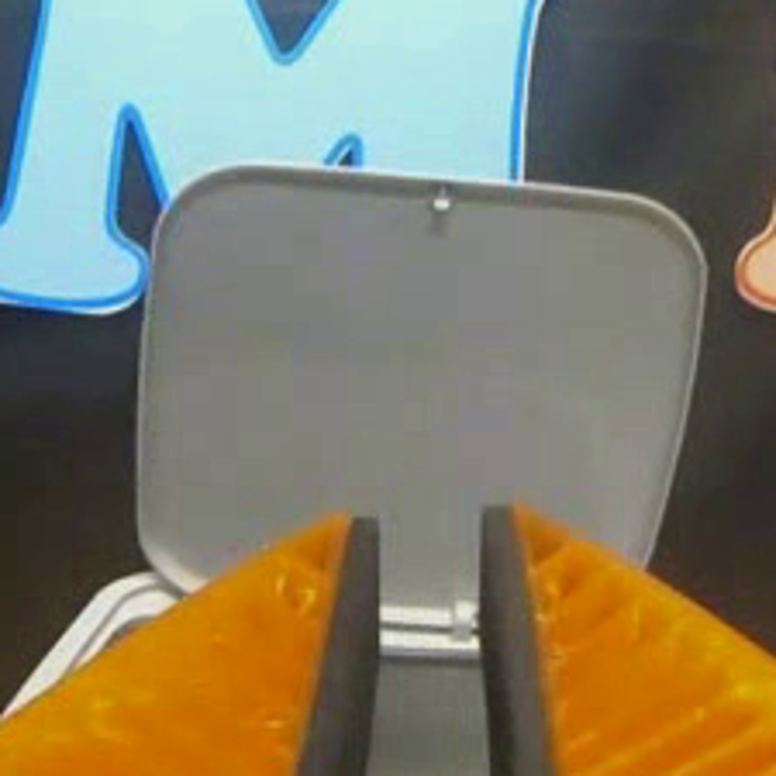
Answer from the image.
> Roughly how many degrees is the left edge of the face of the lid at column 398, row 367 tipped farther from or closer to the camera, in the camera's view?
Closer to the camera by 3 degrees
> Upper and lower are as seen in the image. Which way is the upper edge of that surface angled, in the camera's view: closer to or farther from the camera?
Closer to the camera
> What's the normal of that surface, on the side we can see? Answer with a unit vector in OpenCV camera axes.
x=0.05, y=0.32, z=-0.95
